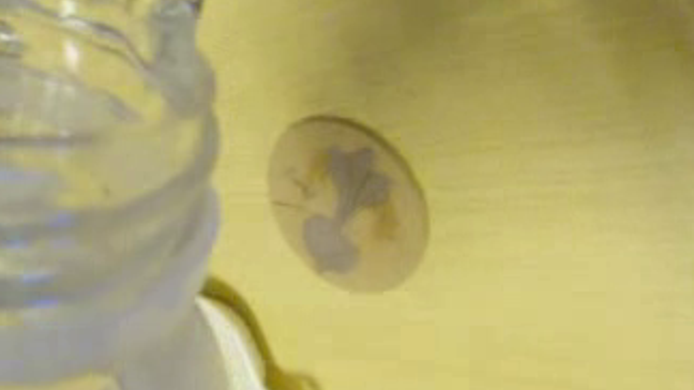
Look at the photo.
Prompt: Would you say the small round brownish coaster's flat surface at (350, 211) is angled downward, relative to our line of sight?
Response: Yep

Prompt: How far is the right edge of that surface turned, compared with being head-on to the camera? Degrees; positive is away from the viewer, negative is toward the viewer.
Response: -39

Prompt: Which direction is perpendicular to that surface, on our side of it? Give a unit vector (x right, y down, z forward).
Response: [-0.58, 0.37, -0.73]

